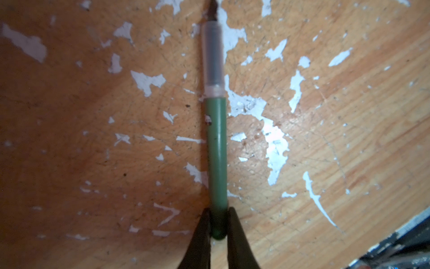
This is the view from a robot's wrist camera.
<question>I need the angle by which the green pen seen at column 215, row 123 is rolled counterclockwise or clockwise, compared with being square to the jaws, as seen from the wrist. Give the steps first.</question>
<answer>Ends: upper column 210, row 0; lower column 220, row 239
Axis, lower to upper (right, down, forward): [-0.04, -0.99, -0.15]
Fingers: [0.01, -0.48, 0.88]
Result: 2 degrees CCW.</answer>
